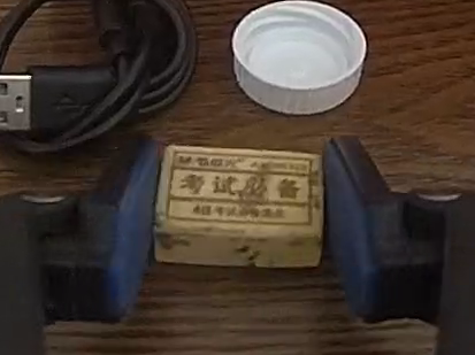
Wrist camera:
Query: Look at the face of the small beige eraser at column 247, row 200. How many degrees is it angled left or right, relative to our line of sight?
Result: 1° right.
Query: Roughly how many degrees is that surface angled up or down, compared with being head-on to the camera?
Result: 29° up.
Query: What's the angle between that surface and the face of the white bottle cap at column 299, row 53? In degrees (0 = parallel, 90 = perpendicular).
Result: 5°.
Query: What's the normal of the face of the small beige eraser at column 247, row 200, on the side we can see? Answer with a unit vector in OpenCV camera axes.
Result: [0.00, -0.51, -0.86]
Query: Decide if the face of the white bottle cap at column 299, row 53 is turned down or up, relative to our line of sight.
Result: Up.
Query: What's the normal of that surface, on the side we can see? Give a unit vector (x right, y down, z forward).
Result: [0.06, -0.56, -0.83]
